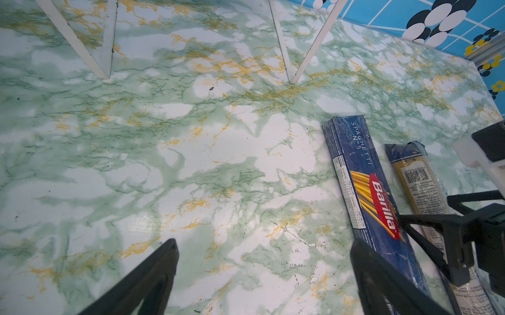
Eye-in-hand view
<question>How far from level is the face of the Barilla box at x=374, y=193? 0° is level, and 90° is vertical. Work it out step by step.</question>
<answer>Normal (right, down, forward): x=0.22, y=-0.30, z=-0.93
Up: x=0.21, y=-0.30, z=-0.93
Result: 1 deg</answer>
